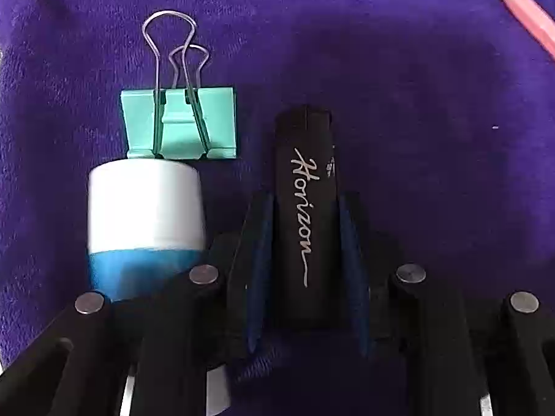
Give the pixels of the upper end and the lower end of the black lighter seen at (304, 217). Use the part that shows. (298, 106) and (310, 327)
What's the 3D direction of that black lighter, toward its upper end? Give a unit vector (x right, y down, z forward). (-0.03, -0.97, 0.23)
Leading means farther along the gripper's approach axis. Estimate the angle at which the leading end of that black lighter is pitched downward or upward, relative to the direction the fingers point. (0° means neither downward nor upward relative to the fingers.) 46 degrees up
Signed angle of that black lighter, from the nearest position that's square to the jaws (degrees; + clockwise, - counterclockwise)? -4
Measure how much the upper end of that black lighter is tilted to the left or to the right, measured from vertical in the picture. 3 degrees left
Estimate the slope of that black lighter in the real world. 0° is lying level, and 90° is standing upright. 0 degrees
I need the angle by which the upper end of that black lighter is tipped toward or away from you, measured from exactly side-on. 13 degrees away
